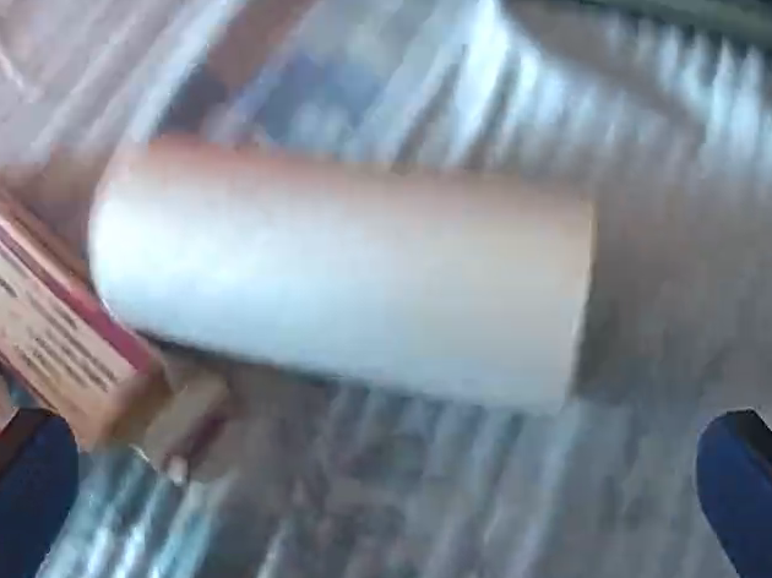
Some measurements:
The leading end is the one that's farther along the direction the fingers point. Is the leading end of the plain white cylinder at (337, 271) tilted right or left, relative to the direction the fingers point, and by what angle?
74 deg left
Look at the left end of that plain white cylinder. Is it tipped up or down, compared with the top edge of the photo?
up
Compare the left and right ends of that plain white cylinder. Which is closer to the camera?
right
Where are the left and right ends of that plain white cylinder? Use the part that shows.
(90, 219) and (585, 315)
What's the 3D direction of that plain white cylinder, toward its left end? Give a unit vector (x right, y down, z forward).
(-0.96, -0.18, 0.22)
